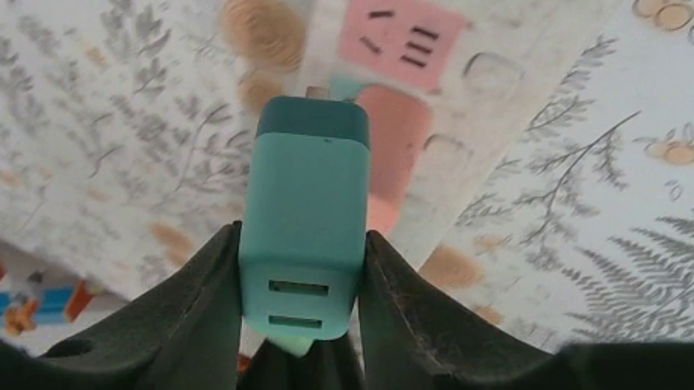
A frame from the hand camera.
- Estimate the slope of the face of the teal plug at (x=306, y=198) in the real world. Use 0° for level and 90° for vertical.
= 84°.
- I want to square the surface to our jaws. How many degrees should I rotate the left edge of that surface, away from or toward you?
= Turn it away from me by 5°.
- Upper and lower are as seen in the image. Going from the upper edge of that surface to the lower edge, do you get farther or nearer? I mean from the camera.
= Nearer.
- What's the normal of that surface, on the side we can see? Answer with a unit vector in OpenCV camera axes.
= (0.15, -0.40, -0.90)
